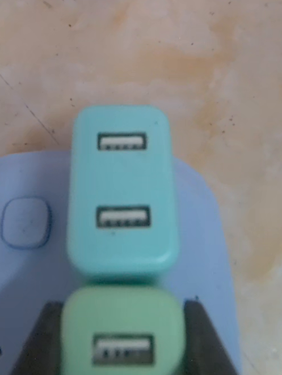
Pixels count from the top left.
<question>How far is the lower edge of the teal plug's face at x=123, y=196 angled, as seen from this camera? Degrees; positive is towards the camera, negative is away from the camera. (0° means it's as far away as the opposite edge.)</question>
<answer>21</answer>
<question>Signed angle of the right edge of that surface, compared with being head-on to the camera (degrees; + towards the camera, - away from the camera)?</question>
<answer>-5</answer>
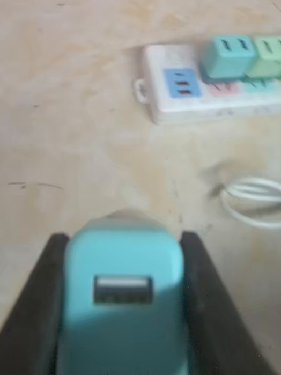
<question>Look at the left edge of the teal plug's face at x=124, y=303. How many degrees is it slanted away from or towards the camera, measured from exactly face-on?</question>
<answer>2° towards</answer>
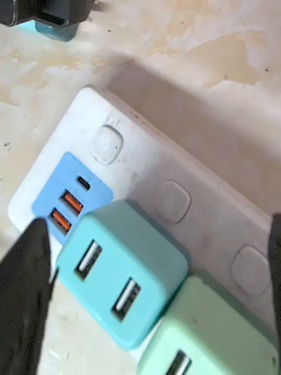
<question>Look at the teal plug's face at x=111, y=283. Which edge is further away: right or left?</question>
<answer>left</answer>
